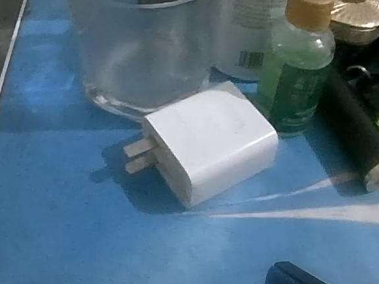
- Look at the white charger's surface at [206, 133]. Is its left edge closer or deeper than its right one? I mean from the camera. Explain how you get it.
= Normal (right, down, forward): [0.10, -0.60, -0.79]
Result: Closer
